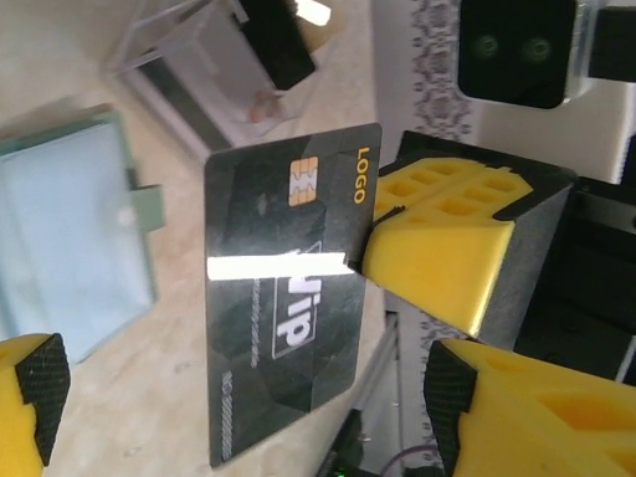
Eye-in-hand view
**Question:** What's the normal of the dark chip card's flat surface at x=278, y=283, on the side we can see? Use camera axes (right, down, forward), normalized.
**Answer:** [0.68, 0.35, -0.64]

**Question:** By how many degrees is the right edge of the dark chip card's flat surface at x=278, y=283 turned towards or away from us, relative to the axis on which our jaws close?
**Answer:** 35° away

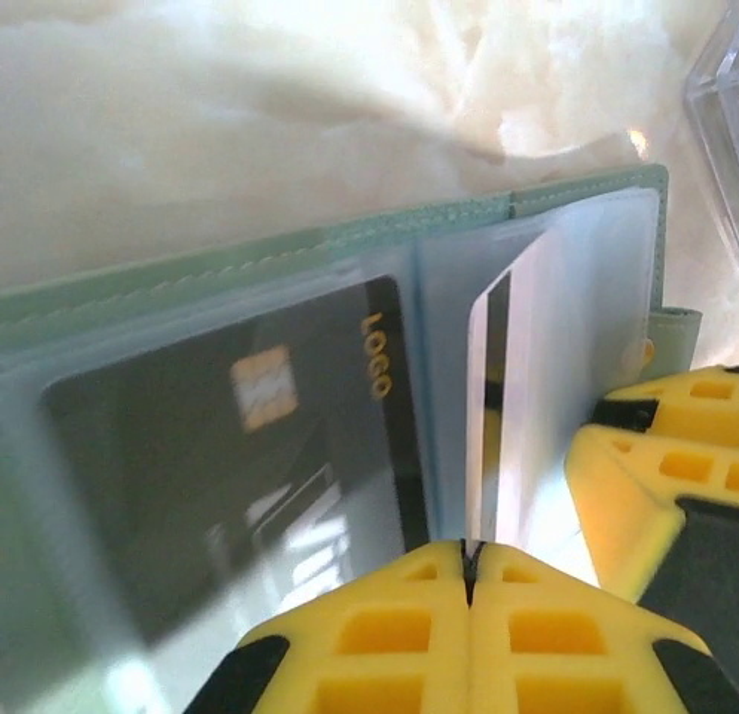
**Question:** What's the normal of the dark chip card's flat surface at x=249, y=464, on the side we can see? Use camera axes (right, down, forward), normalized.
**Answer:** [0.57, 0.23, -0.79]

